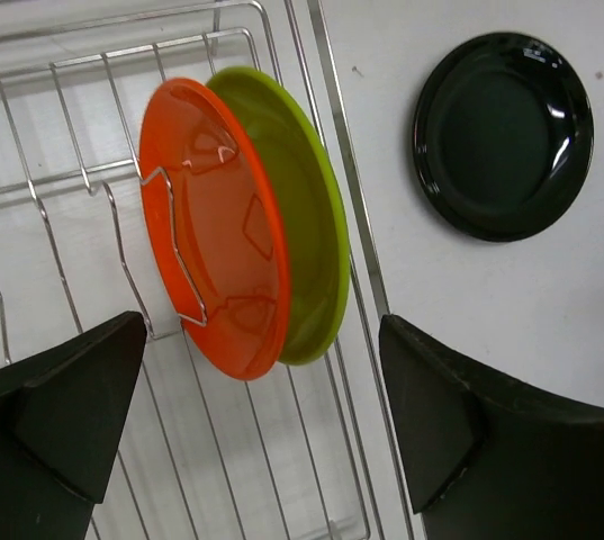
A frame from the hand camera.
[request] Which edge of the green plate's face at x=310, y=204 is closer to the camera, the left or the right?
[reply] Right.
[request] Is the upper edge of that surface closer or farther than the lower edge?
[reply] Closer.
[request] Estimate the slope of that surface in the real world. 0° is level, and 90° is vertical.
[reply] 69°.
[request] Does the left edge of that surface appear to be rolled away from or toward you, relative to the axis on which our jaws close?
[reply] Away.
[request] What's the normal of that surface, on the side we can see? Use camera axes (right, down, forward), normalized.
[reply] x=-0.79, y=0.24, z=-0.56
